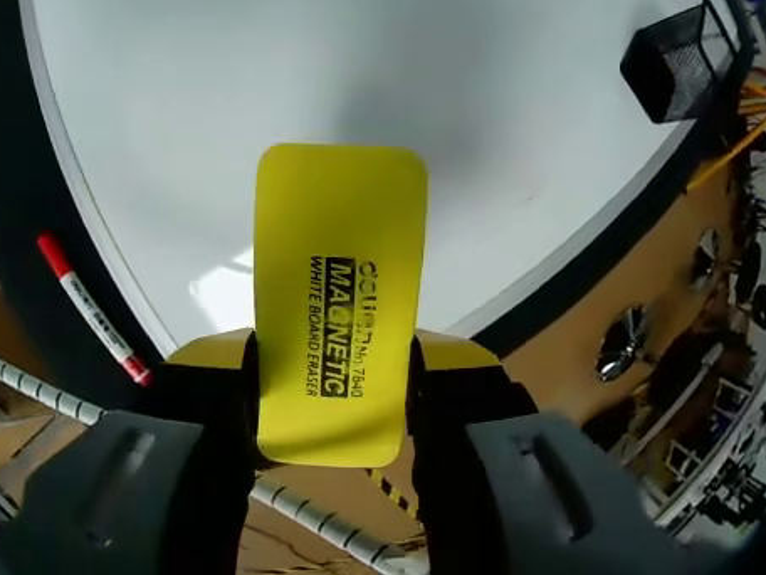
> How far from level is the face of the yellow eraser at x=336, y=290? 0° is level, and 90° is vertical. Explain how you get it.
Normal (right, down, forward): [0.14, 0.15, -0.98]
Up: [0.17, 0.32, -0.93]
Result: 10 degrees
